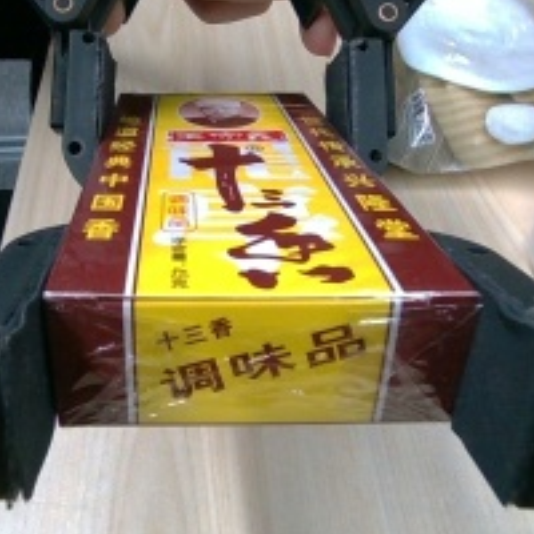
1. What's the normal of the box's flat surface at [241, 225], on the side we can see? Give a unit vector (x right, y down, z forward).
(0.08, -0.84, -0.54)
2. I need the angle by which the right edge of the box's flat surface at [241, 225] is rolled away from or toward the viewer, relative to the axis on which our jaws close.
0 degrees
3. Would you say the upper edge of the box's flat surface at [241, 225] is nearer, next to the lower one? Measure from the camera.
No
